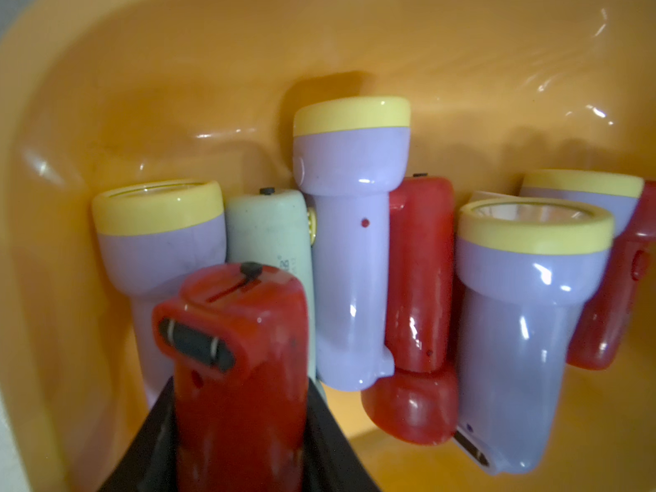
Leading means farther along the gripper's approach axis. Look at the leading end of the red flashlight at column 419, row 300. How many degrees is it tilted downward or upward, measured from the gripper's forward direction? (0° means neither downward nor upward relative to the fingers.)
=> 72 degrees up
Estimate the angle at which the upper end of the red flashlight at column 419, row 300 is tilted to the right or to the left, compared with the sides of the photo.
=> 1 degree right
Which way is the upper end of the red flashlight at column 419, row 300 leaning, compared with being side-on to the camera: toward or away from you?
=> toward
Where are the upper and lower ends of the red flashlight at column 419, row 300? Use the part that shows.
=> column 421, row 173 and column 417, row 445
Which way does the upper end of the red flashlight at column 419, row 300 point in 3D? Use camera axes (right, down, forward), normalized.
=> x=-0.03, y=-0.98, z=-0.20
